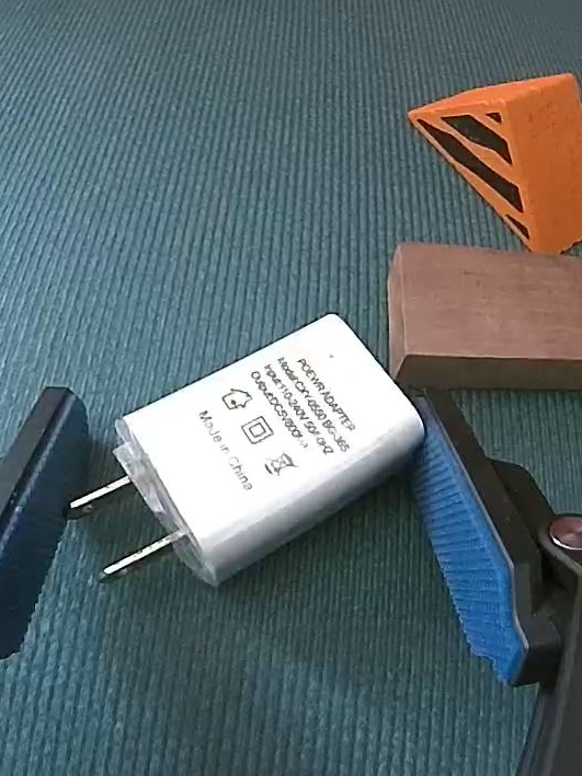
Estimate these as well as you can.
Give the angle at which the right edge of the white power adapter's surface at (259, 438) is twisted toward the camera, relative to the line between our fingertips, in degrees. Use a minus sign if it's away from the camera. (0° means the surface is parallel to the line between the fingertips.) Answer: -3
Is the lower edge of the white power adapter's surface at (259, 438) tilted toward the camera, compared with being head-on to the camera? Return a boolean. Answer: True
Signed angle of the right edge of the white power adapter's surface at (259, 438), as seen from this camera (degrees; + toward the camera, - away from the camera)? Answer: -5
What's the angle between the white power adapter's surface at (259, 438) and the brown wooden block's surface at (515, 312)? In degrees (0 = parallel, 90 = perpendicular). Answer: 2°.
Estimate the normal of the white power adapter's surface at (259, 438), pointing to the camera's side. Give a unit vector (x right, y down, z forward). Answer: [0.12, -0.44, -0.89]
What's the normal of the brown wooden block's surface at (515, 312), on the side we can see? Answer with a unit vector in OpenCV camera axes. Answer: [0.11, -0.41, -0.91]
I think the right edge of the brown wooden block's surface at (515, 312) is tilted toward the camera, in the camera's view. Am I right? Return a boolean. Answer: False
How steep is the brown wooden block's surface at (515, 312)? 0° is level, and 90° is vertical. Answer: 1°.
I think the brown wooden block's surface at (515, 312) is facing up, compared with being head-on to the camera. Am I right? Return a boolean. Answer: True
